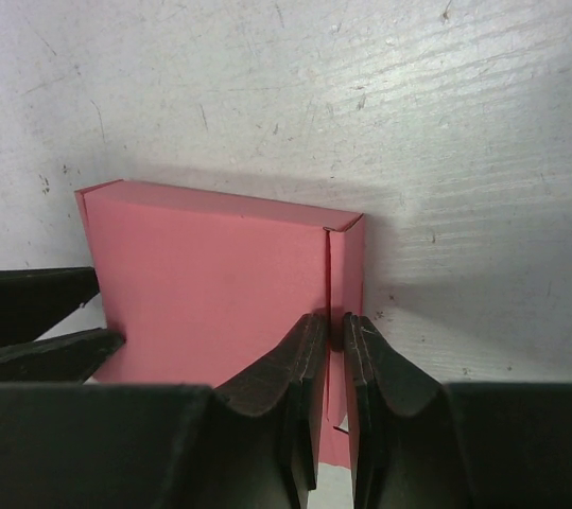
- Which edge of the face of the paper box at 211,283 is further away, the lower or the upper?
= Lower.
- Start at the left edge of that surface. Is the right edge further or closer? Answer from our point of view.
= Closer.
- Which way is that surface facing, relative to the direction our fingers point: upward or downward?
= Up.
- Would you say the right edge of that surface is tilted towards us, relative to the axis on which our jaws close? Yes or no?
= Yes.
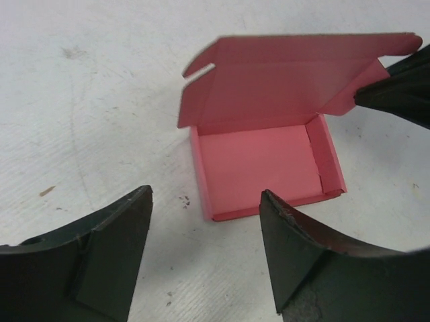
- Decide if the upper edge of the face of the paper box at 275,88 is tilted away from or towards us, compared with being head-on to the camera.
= Towards.
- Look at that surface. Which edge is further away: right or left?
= Right.
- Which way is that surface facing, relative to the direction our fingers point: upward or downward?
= Down.
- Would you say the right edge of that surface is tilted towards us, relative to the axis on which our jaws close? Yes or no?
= No.
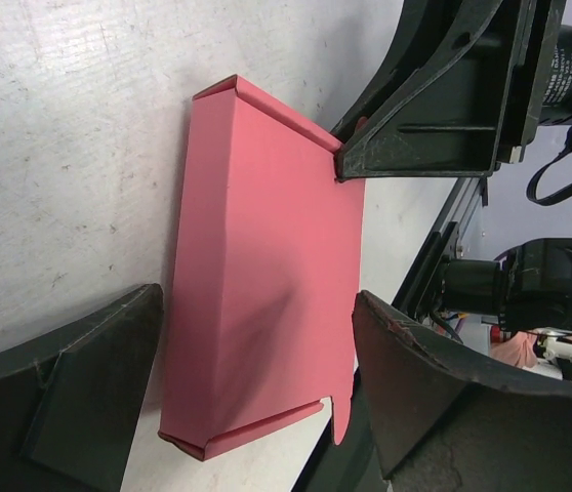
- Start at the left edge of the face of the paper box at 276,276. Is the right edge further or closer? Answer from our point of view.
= Further.
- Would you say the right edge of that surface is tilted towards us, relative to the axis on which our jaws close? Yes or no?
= No.
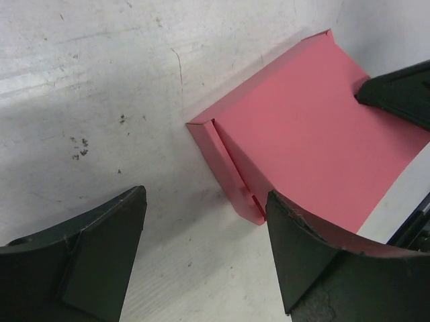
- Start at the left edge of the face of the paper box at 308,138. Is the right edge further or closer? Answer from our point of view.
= Further.
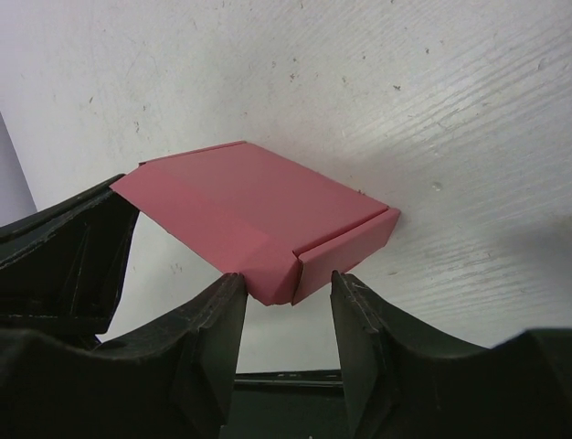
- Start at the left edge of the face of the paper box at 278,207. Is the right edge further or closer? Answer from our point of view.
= Further.
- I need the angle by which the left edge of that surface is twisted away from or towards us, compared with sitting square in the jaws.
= Towards by 8°.
